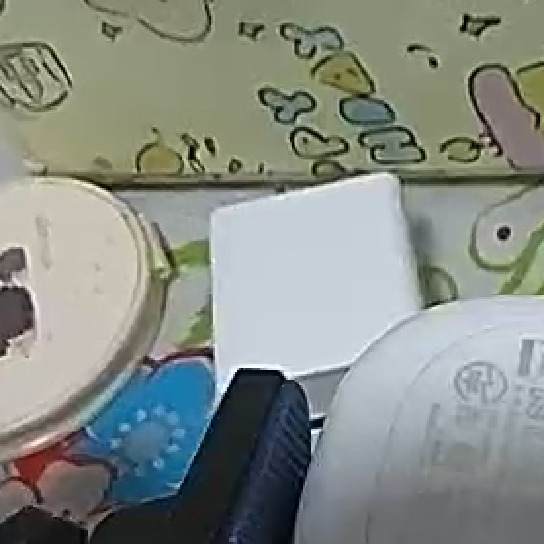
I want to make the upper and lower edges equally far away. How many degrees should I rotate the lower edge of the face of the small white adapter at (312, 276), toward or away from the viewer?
Turn it away from the viewer by 39 degrees.

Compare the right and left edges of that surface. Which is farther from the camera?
Left.

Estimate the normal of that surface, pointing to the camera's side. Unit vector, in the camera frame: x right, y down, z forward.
(-0.28, -0.61, -0.75)

